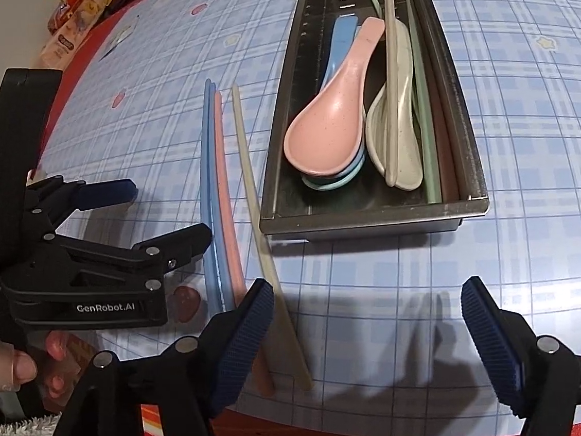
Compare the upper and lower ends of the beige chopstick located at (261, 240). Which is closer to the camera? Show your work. Ends: lower (307, 390); upper (234, 84)
Axis, upper to lower (right, down, forward): (0.24, 0.87, -0.43)
Result: lower
